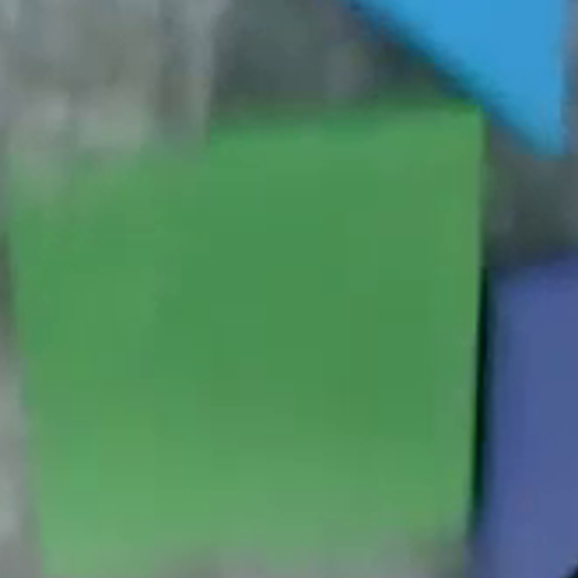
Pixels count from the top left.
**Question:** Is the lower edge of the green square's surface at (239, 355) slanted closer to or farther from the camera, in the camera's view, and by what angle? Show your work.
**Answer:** Normal (right, down, forward): (0.22, 0.39, -0.90)
Result: Farther from the camera by 26°

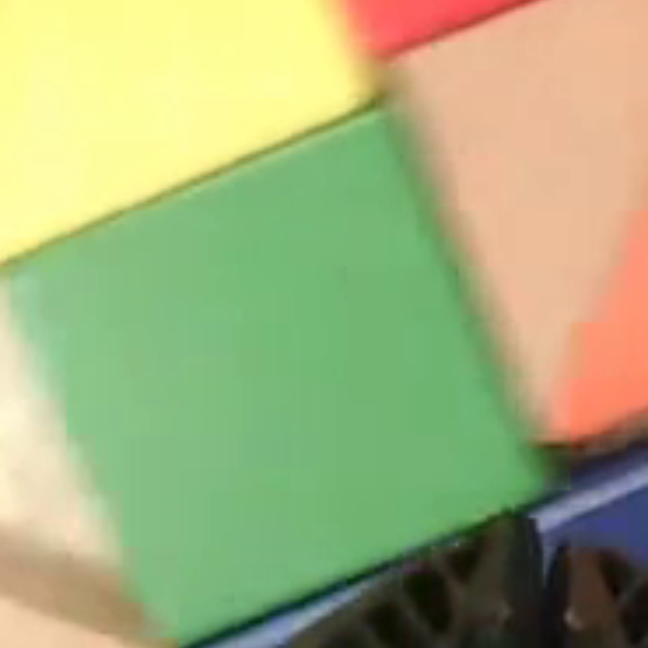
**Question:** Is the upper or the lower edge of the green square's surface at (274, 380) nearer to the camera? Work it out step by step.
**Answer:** Normal (right, down, forward): (-0.16, 0.15, -0.97)
Result: The upper edge

